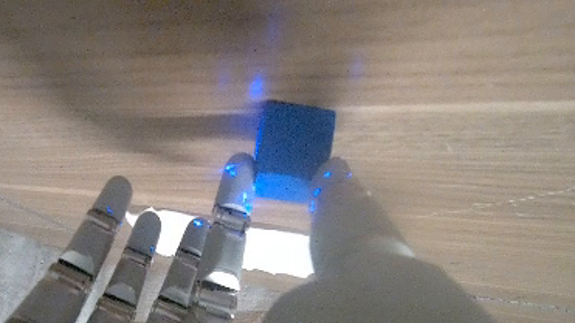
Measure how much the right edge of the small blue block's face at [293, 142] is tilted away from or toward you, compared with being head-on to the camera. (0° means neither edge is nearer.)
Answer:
11° away
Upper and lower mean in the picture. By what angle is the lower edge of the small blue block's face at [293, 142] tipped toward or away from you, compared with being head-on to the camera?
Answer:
19° toward
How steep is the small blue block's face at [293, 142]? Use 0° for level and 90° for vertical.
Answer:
84°
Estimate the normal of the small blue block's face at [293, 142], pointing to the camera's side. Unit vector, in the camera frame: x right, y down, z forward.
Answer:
[0.18, -0.29, -0.94]
